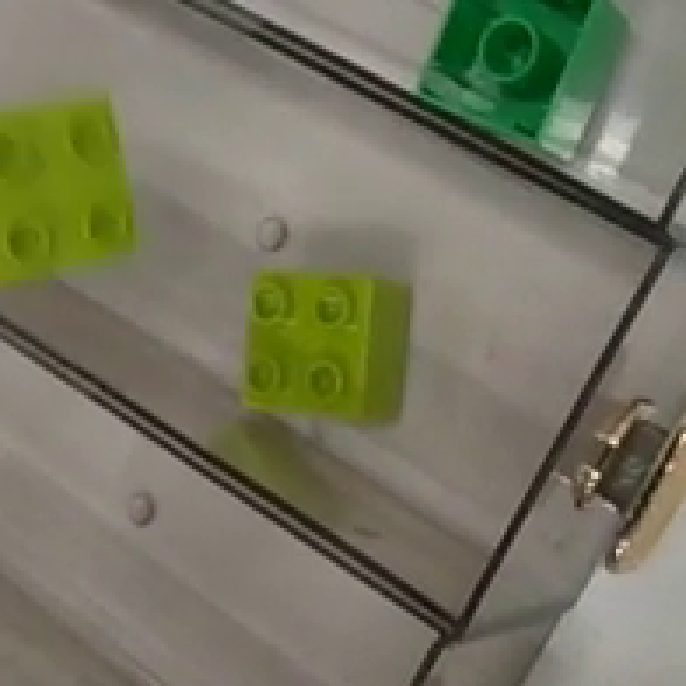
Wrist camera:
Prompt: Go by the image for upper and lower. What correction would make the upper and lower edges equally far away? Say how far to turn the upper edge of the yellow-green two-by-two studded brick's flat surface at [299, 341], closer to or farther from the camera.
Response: turn it closer to the camera by 7°

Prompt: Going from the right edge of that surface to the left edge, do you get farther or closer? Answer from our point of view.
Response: farther

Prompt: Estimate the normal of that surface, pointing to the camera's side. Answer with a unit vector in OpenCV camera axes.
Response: x=-0.47, y=-0.11, z=-0.88

